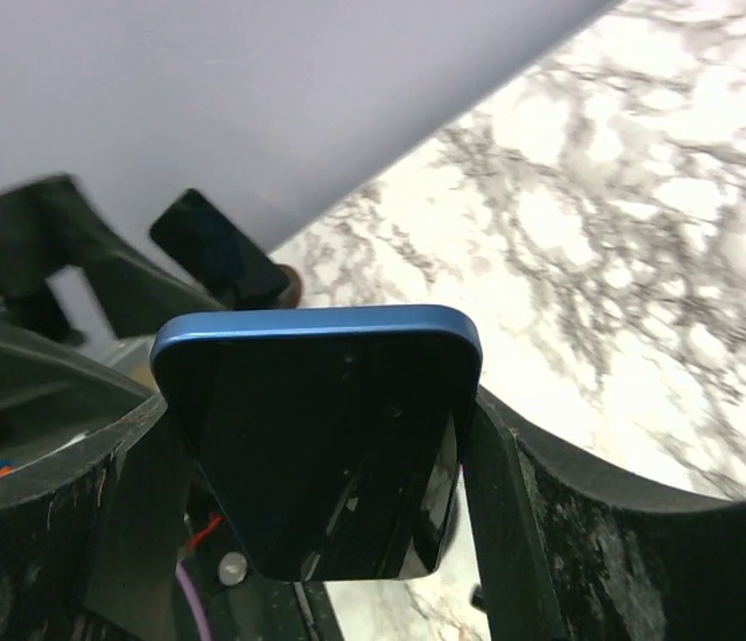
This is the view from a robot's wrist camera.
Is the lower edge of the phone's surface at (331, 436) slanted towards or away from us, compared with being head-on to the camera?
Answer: Away
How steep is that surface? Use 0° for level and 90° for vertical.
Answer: 72 deg
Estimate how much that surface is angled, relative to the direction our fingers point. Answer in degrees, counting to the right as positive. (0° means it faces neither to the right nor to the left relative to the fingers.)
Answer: 1
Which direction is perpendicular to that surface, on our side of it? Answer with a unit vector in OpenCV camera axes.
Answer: (0.06, 0.63, -0.78)
